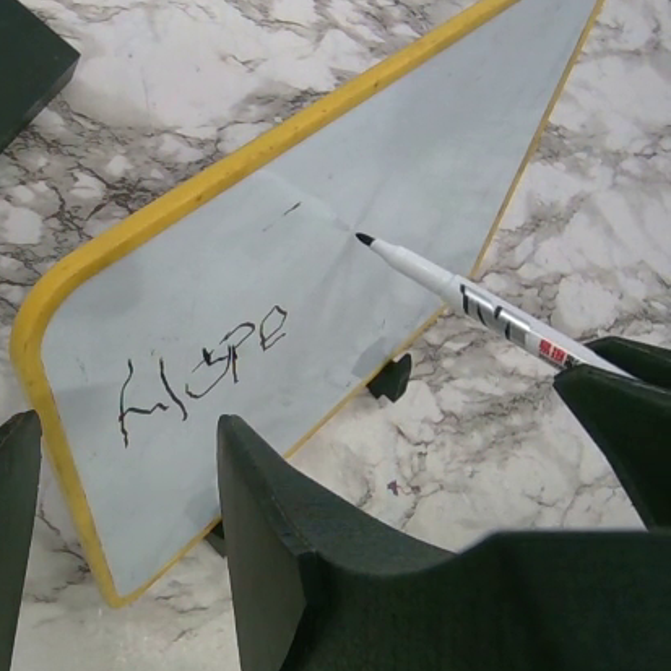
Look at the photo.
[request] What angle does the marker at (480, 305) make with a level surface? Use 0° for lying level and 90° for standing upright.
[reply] 31 degrees
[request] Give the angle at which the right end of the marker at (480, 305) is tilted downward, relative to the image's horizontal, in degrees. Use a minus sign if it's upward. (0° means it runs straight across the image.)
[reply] 29
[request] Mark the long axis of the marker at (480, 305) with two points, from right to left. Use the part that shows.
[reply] (626, 386) and (355, 235)
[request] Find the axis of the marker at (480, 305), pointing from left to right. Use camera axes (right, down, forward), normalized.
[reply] (0.82, 0.54, -0.19)
